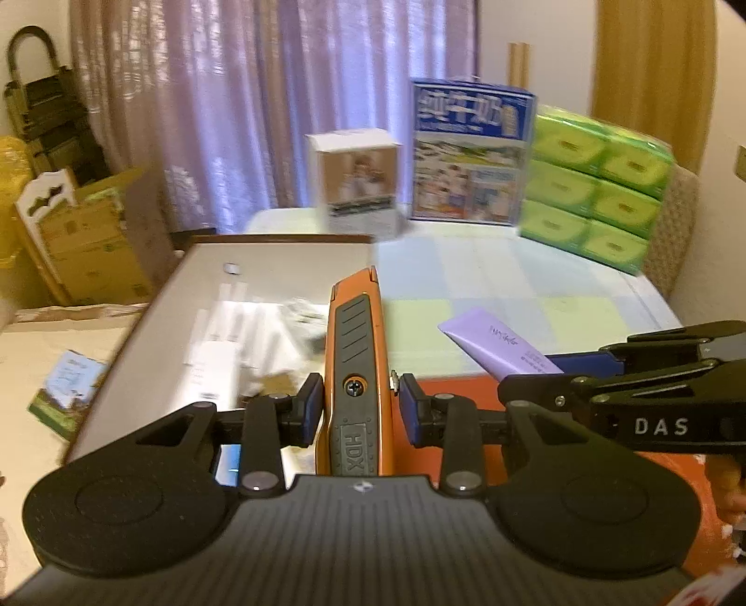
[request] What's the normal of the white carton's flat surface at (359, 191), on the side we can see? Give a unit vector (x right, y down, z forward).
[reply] (0.31, 0.63, -0.72)
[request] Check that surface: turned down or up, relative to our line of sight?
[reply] Down.
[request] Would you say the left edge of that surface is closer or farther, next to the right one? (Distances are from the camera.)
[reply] Closer.
